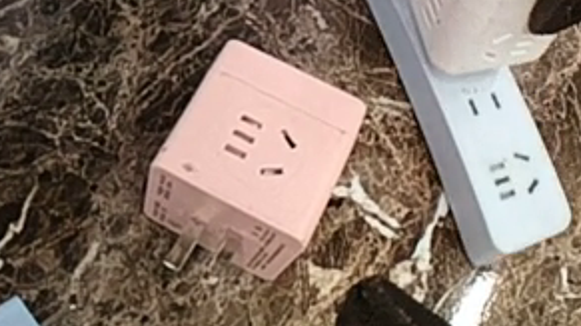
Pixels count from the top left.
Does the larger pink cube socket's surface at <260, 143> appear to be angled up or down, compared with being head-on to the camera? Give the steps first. Normal (right, down, forward): (0.22, -0.37, -0.90)
Result: up
